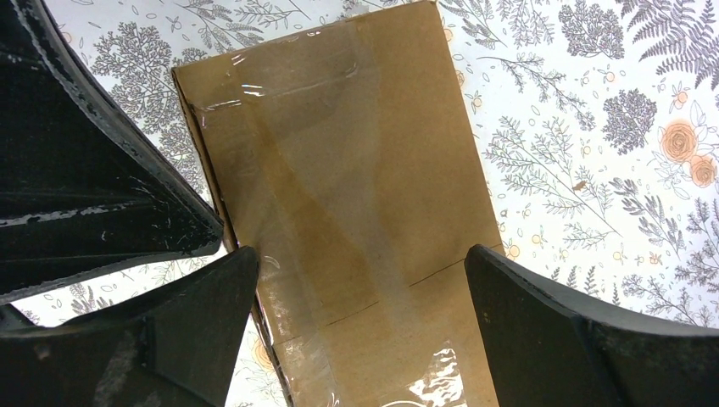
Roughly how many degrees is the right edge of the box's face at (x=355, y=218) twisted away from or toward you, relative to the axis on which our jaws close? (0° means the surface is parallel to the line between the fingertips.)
Away from me by 7°.
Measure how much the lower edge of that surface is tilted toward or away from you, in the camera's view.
Away from me by 5°.
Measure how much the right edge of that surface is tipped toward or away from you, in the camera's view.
Away from me by 6°.
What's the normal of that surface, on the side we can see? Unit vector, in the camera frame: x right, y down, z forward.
x=0.11, y=0.05, z=-0.99
